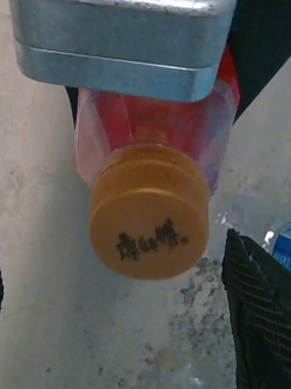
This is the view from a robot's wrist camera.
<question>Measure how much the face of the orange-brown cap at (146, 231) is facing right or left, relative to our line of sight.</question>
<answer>right by 1°</answer>
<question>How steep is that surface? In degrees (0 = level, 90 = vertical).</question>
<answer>37°</answer>
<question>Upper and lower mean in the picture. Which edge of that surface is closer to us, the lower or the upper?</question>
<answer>upper</answer>
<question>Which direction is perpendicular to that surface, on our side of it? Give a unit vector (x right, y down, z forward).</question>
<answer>[0.01, 0.55, -0.84]</answer>
